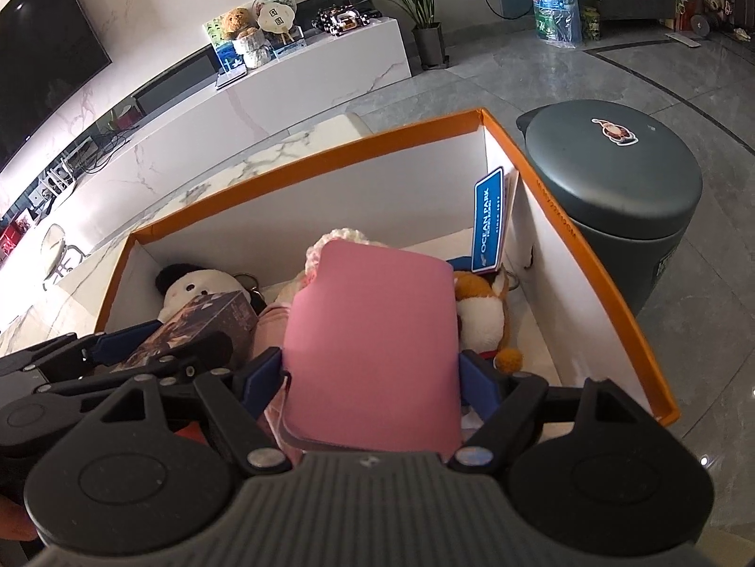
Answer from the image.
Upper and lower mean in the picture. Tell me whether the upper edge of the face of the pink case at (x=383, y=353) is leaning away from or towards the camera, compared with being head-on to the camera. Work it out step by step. Normal (right, down, forward): [0.11, -0.57, -0.81]
Result: away from the camera
